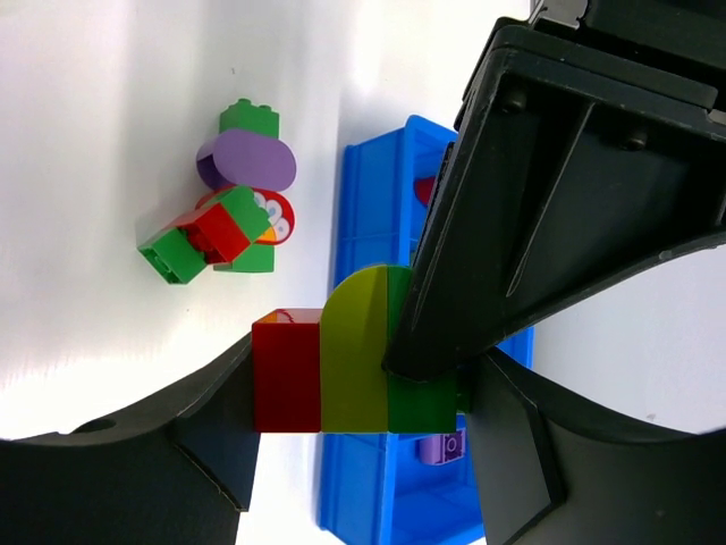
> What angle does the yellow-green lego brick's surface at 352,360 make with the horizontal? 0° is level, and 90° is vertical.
46°.
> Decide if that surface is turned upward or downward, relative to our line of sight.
Down.
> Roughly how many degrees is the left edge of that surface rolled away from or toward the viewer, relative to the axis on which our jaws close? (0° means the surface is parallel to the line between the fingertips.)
Away by 4°.
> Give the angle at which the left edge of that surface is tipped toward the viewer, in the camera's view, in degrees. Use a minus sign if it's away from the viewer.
-7
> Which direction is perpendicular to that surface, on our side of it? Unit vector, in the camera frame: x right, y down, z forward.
[-0.09, 0.13, -0.99]
